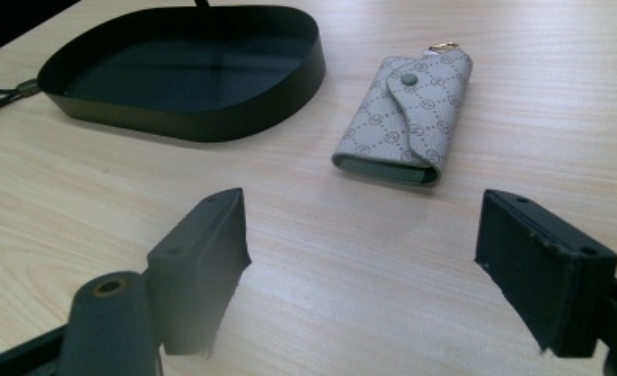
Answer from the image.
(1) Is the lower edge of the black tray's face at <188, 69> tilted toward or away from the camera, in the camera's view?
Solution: toward the camera
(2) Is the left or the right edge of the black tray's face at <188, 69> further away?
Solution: the left edge
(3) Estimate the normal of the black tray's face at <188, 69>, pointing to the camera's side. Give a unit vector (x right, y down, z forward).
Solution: (-0.25, -0.60, -0.76)
